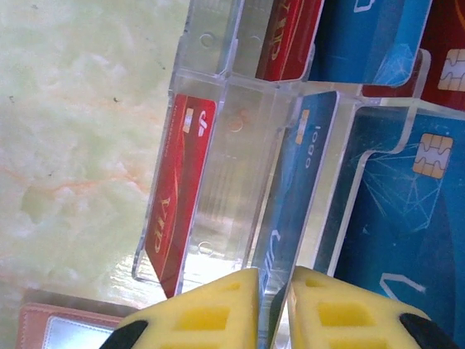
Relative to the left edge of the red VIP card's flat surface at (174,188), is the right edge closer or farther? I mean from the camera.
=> Closer
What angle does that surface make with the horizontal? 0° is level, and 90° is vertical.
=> 60 degrees
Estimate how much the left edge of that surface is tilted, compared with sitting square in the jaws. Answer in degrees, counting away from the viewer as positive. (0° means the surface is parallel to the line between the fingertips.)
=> 54
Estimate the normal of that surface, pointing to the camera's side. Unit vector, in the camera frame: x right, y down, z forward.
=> x=-0.87, y=-0.11, z=-0.48
